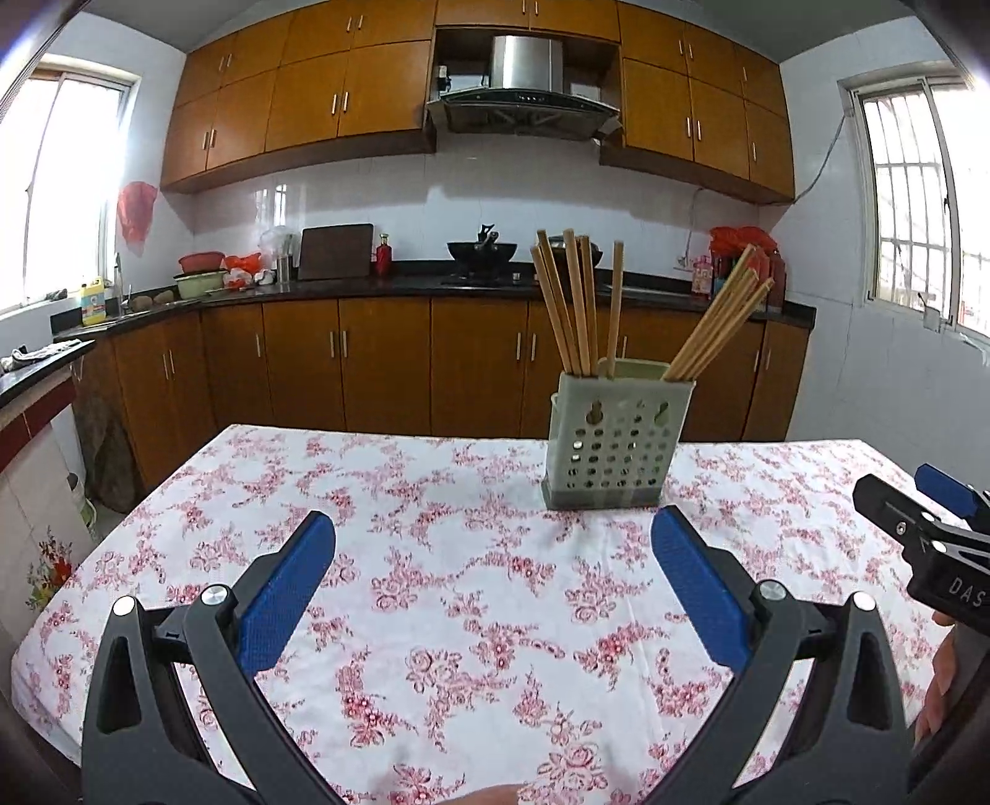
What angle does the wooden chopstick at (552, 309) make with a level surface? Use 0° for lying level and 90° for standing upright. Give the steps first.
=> Ends: upper (533, 246); lower (569, 373)
Axis, lower to upper (right, down, forward): [-0.32, -0.72, -0.61]
Up: [0.06, -0.93, -0.36]
Result: 61 degrees.
